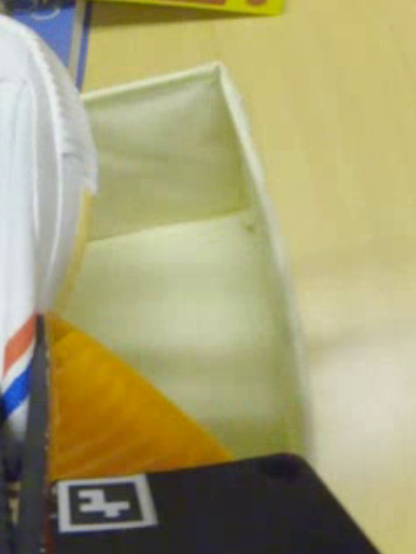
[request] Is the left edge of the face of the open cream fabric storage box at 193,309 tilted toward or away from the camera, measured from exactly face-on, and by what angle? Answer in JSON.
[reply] {"direction": "away", "degrees": 7}
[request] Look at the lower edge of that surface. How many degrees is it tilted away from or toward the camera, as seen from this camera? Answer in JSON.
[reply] {"direction": "toward", "degrees": 9}
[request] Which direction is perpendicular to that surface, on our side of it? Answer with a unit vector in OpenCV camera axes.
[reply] (-0.10, -0.22, -0.97)
